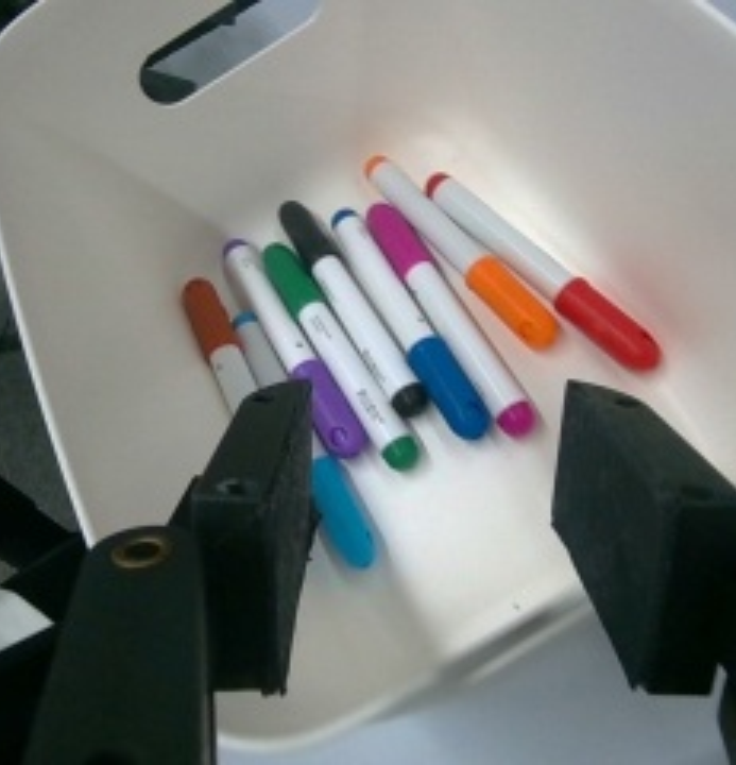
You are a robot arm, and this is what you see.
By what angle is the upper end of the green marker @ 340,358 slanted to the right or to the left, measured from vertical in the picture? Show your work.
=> Ends: upper 270,247; lower 410,467
Result: 32° to the left
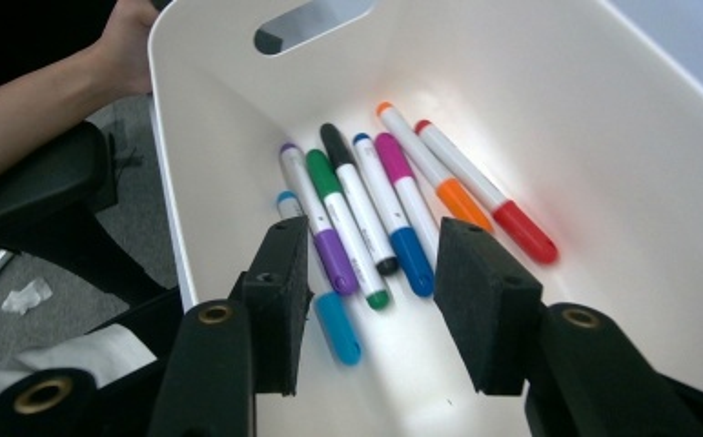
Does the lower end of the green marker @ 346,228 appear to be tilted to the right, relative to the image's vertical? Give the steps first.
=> Ends: lower 382,308; upper 311,150
Result: Yes
